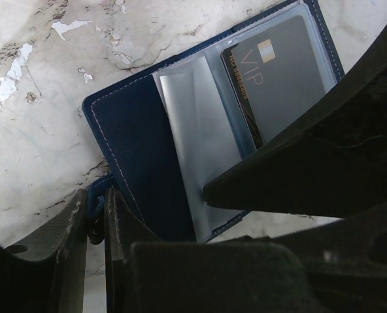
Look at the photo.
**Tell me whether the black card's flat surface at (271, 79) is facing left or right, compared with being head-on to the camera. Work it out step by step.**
Normal (right, down, forward): x=0.50, y=0.02, z=-0.87
Result: Right.

